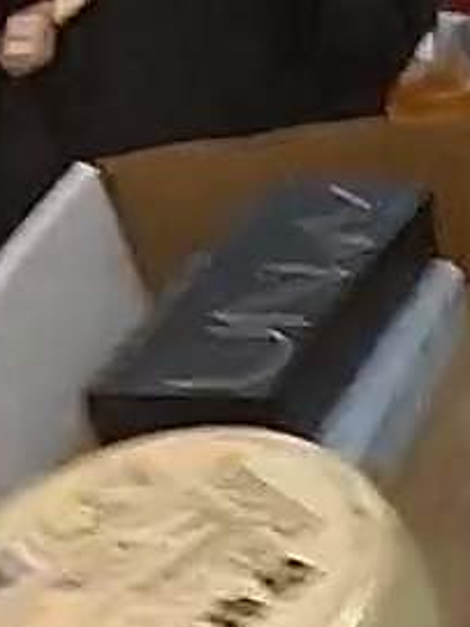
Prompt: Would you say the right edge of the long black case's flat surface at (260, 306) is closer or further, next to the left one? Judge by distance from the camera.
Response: Closer

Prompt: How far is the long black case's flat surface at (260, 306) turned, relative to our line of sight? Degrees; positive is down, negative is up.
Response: -58

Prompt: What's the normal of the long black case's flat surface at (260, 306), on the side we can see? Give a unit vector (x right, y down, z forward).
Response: x=-0.21, y=-0.83, z=-0.51

